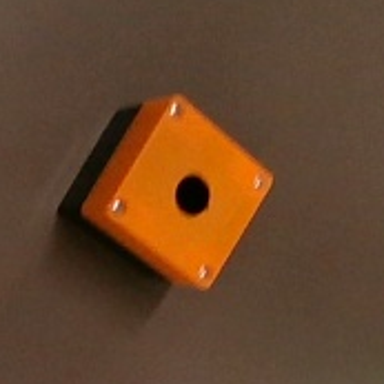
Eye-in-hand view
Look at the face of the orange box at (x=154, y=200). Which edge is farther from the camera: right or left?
right

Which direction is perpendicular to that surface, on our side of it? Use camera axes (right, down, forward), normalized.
x=0.54, y=0.00, z=-0.84

